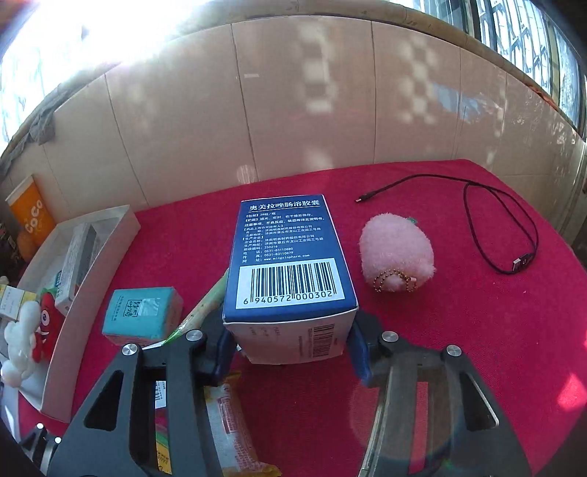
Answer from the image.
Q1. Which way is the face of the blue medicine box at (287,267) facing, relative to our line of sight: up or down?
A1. Up.

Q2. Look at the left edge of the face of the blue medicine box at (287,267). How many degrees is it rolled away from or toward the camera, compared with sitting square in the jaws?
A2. Away by 3 deg.

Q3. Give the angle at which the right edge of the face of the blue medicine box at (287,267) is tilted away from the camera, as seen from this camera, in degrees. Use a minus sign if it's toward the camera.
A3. -5

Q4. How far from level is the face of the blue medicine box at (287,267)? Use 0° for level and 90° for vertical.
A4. 4 deg.

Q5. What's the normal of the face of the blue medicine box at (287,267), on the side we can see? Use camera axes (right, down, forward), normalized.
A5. x=-0.04, y=-0.75, z=-0.66

